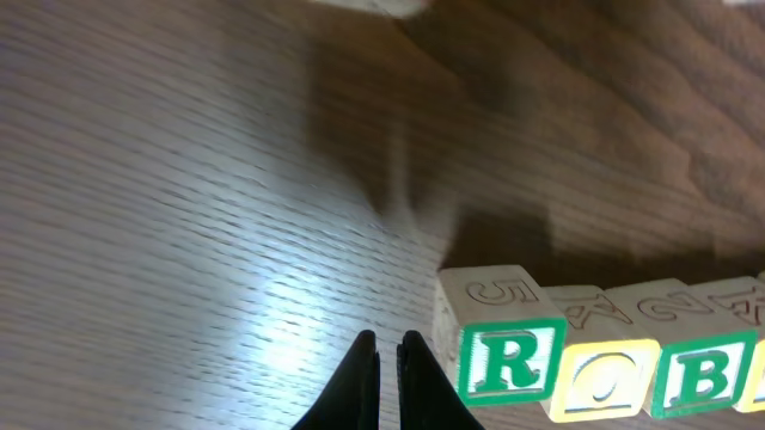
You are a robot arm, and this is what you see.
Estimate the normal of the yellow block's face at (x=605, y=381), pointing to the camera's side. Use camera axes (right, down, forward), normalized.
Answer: x=0.09, y=0.33, z=-0.94
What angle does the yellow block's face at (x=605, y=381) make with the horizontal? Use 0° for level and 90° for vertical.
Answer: 2 deg.
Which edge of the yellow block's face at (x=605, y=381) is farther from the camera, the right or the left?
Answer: Right.
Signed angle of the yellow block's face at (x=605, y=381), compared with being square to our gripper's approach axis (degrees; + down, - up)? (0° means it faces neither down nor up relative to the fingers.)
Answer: -7
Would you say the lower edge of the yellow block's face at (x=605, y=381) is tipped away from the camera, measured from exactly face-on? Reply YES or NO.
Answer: YES
